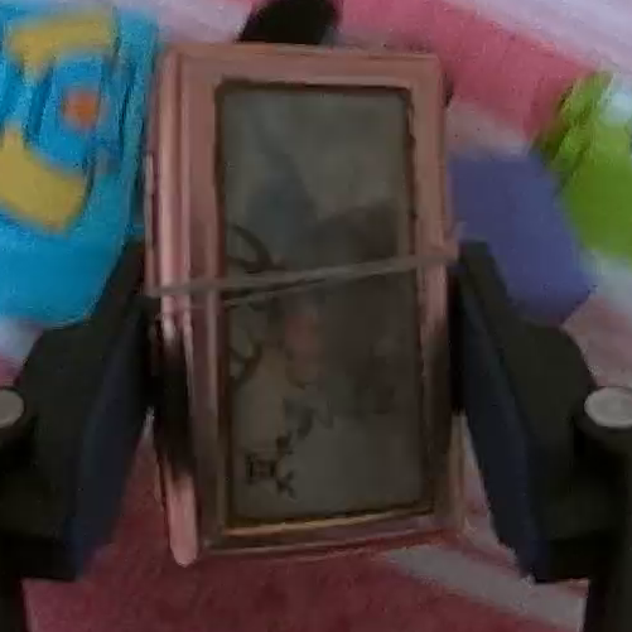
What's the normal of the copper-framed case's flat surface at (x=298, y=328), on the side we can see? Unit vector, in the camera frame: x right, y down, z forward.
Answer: [0.25, 0.04, -0.97]
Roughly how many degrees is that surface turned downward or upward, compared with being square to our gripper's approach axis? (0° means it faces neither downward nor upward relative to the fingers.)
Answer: Upward by 32°
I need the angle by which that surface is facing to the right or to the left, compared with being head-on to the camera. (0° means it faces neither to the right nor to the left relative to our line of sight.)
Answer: To the right by 13°
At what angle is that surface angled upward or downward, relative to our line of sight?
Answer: Downward by 3°
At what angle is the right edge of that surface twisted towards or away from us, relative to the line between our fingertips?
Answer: Away from us by 13°
